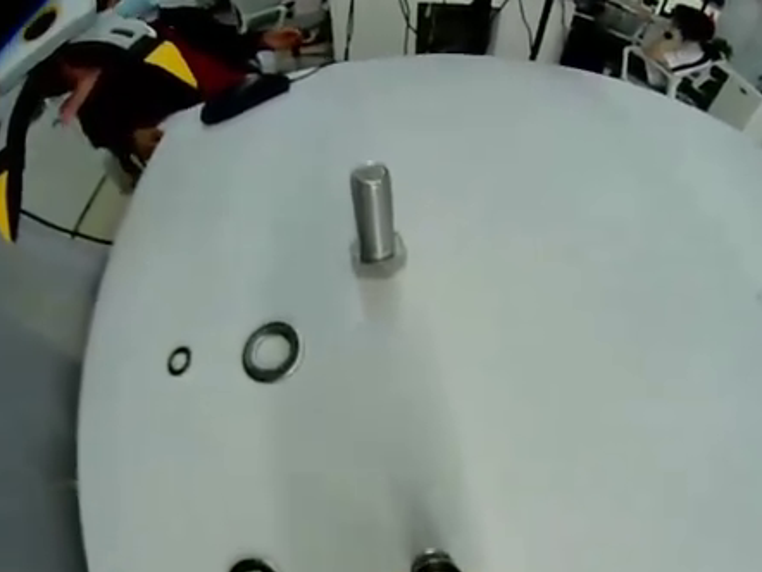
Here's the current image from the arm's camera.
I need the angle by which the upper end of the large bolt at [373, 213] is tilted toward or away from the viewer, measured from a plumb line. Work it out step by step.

Ends: upper [368, 163]; lower [379, 263]
Axis, lower to upper (right, down, forward): x=-0.08, y=-0.62, z=-0.78
Up: x=-0.07, y=-0.58, z=-0.81
Result: 3° away from the viewer

